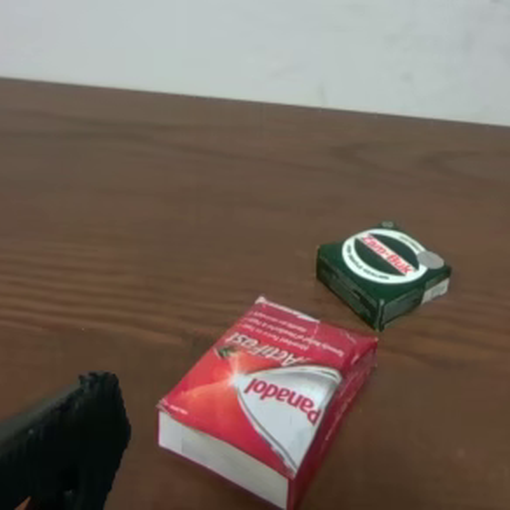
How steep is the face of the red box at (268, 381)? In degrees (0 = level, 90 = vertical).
4 deg.
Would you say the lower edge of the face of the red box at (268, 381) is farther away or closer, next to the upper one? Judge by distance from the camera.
Closer.
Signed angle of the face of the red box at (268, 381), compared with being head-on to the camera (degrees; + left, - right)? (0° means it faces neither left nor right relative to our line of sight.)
8
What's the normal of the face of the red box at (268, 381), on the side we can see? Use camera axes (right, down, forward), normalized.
(-0.11, -0.77, -0.63)
